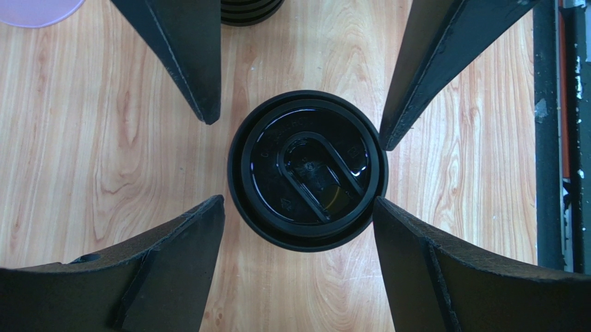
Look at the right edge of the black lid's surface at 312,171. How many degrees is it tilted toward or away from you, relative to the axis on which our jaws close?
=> 2° away
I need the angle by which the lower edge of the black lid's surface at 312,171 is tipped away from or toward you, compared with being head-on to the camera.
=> 6° toward
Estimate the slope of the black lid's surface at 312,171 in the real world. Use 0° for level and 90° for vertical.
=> 1°
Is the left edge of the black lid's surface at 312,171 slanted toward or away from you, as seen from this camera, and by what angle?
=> 5° toward
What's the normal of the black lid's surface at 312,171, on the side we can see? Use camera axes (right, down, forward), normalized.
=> x=0.02, y=-0.13, z=-0.99
